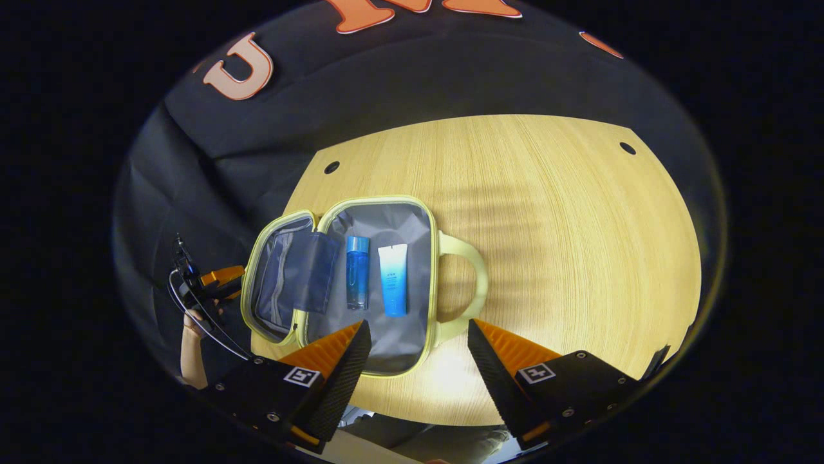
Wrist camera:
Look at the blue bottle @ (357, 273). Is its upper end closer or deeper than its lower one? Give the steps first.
Ends: upper (357, 236); lower (359, 310)
Axis, lower to upper (right, down, forward): x=-0.10, y=-0.87, z=0.48
Result: Deeper.
